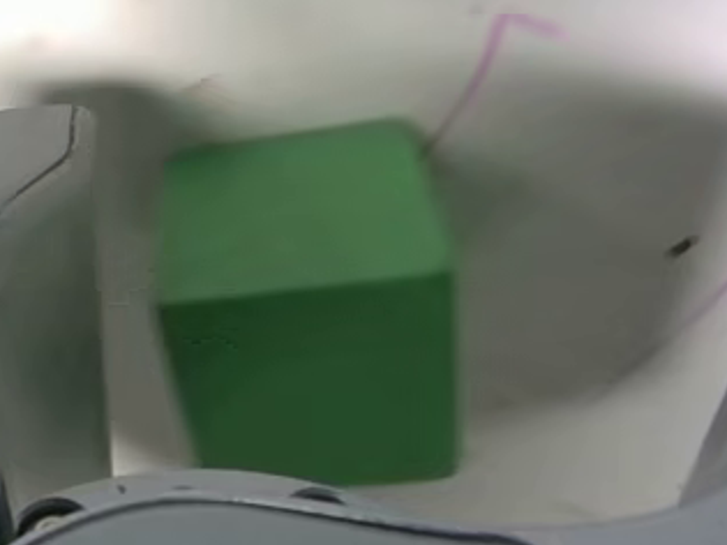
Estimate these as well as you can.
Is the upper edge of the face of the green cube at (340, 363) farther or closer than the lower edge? closer
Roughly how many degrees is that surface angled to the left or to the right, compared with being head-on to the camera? right by 10 degrees
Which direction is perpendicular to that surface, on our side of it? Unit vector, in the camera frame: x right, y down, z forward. x=0.16, y=0.55, z=-0.82
